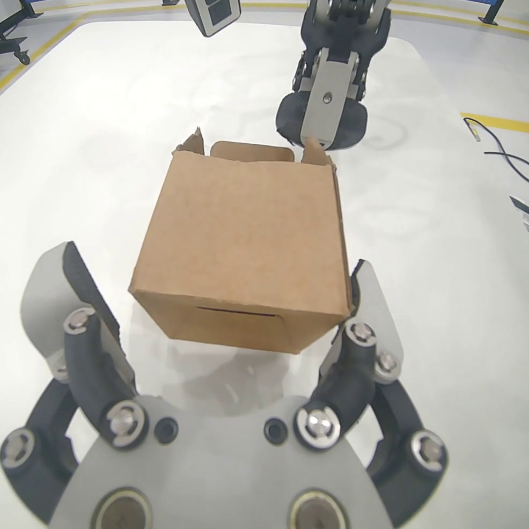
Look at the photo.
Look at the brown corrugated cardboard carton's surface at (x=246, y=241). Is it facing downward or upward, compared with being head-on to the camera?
up
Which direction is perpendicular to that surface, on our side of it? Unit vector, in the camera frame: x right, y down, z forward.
x=0.12, y=-0.46, z=-0.88
